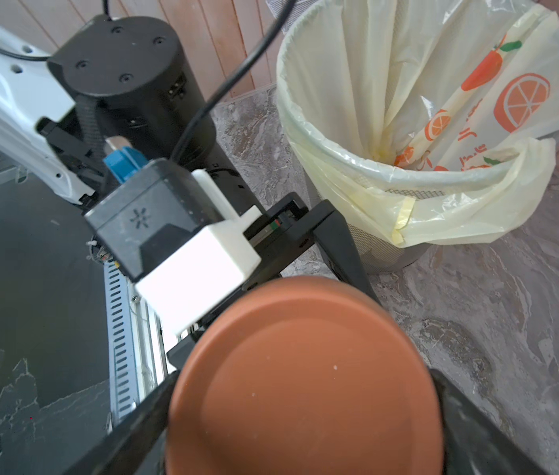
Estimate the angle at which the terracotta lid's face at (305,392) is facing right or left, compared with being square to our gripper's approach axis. 0°
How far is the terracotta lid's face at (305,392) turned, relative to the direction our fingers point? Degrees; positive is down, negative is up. -28
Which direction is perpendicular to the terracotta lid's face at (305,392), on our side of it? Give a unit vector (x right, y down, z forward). [-0.11, -0.01, -0.99]
